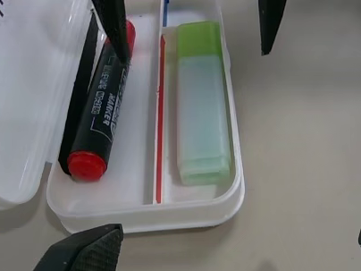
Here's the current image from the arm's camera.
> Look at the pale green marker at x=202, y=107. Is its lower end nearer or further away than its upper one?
Nearer.
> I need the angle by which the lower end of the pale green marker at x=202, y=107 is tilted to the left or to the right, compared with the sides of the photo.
3 degrees to the right.
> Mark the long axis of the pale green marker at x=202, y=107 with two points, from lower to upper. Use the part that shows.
x=205, y=184 and x=198, y=22
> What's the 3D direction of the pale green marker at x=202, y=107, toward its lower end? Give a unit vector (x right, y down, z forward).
[-0.01, 0.75, -0.67]
